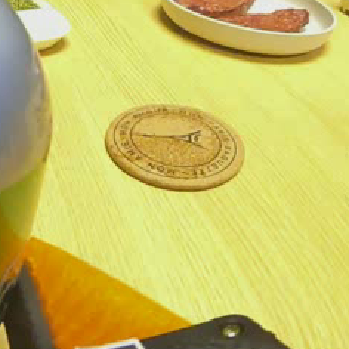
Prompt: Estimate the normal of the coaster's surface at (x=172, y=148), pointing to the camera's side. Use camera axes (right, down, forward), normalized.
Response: [0.21, -0.75, -0.63]

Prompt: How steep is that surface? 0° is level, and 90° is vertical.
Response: 5°.

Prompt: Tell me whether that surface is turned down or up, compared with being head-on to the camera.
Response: Up.

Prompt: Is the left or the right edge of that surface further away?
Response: The right edge.

